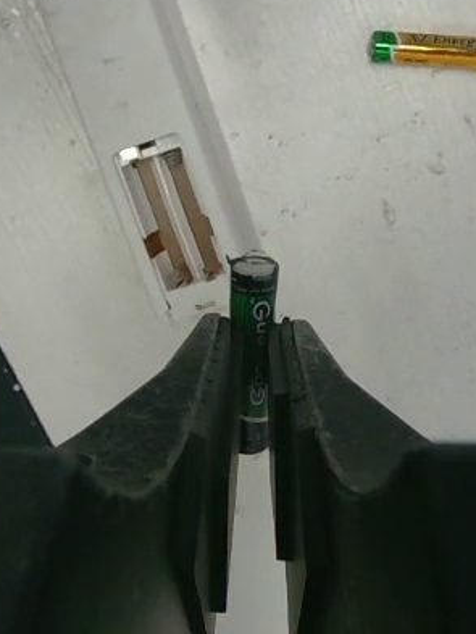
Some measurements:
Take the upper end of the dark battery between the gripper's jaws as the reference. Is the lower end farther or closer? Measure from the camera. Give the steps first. Ends: lower [251, 454]; upper [253, 252]
Axis, upper to lower (right, down, forward): [0.00, 0.95, 0.32]
Result: Farther.
